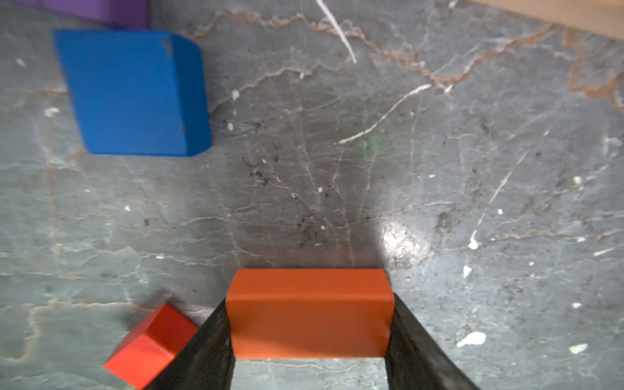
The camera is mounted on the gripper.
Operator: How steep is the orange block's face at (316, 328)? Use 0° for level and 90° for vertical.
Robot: 2°.
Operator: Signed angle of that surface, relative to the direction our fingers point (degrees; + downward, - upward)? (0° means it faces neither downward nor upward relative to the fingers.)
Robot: -9
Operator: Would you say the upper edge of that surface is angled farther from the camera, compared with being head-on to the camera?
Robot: No.
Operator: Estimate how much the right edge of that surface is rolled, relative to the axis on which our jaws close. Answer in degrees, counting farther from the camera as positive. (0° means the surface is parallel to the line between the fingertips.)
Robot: 0
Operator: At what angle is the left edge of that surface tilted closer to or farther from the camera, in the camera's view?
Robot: Closer to the camera by 2°.
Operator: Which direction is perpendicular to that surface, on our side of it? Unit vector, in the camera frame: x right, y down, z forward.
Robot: (0.01, 0.34, -0.94)
